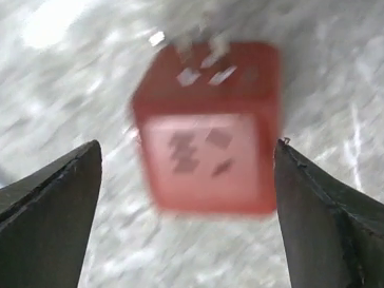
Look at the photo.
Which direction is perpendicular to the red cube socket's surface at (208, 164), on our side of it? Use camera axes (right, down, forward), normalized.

(-0.18, 0.59, -0.78)

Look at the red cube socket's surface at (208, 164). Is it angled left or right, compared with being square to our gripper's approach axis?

left

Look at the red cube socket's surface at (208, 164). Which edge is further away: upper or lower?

lower

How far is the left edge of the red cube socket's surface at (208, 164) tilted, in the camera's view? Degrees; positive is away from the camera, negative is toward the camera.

11

